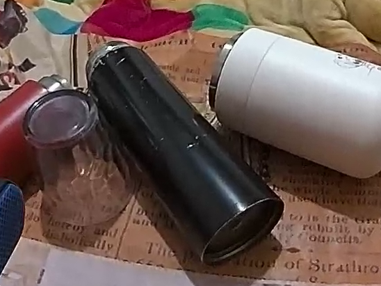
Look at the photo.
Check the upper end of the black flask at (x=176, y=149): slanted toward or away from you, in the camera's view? away
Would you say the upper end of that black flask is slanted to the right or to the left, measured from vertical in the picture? left
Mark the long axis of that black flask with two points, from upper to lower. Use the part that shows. (x=98, y=49) and (x=256, y=245)
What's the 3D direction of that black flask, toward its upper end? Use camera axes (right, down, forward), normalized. (-0.52, -0.62, 0.58)
